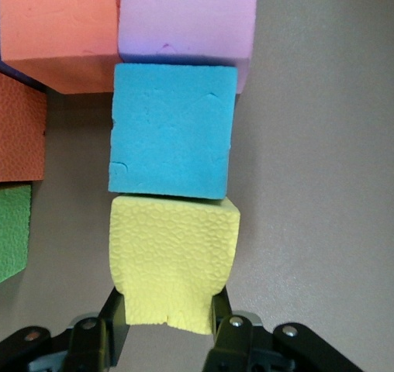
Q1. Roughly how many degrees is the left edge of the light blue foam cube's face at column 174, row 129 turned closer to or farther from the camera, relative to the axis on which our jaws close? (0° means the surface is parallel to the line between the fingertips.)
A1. 5 deg farther from the camera

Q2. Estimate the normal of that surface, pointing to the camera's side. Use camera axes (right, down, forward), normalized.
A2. (-0.06, 0.01, -1.00)

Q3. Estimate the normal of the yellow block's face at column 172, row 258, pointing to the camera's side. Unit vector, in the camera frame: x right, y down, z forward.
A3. (-0.04, 0.10, -0.99)

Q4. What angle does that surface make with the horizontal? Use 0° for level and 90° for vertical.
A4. 5 deg

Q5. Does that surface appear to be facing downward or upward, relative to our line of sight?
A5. Downward

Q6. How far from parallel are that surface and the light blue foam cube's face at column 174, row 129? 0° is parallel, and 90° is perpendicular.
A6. 5 deg

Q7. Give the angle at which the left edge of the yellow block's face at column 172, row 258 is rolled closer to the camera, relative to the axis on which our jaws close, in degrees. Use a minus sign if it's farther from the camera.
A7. -4

